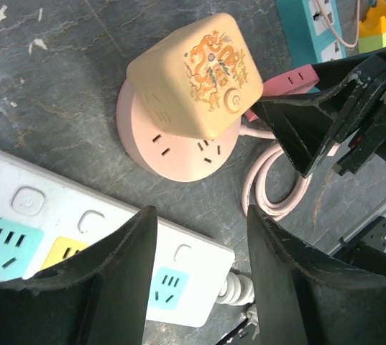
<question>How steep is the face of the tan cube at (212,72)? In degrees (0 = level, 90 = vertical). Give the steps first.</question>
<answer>Normal (right, down, forward): x=0.52, y=0.17, z=-0.84
Up: x=0.55, y=0.18, z=-0.82
Result: 2°</answer>
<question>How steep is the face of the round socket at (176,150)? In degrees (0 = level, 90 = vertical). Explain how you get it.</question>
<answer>Normal (right, down, forward): x=0.55, y=0.19, z=-0.81
Up: x=0.55, y=0.18, z=-0.82
Result: 0°</answer>
